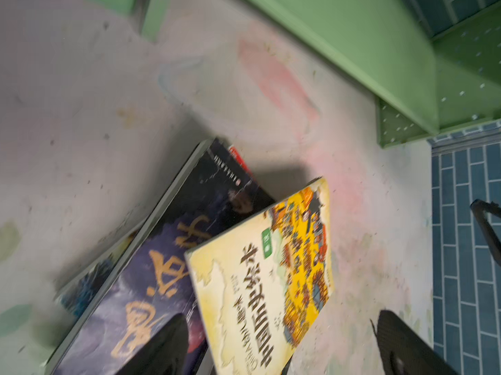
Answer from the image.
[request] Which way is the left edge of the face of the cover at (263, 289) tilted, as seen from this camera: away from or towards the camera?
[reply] towards
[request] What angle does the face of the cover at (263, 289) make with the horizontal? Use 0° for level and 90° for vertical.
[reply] 16°
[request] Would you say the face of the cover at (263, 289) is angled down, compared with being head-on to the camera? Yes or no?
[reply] yes
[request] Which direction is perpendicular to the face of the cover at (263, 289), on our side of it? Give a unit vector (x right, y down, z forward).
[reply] [0.71, 0.07, -0.70]
